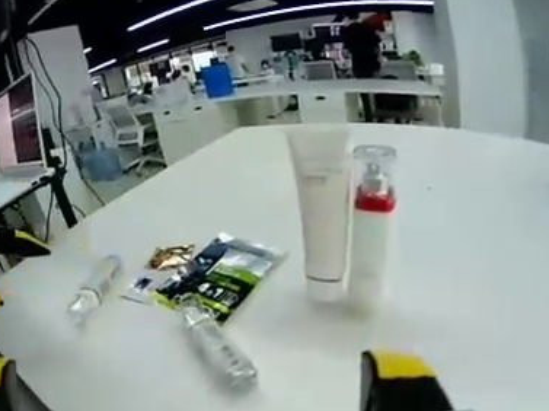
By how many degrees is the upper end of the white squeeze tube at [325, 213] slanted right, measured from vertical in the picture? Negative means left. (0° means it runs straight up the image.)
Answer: -3
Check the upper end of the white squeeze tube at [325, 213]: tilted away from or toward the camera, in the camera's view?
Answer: Toward
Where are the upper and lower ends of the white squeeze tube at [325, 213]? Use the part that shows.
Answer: [317, 125] and [326, 301]
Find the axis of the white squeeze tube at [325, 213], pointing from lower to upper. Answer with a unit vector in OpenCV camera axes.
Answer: (-0.12, -0.92, -0.38)
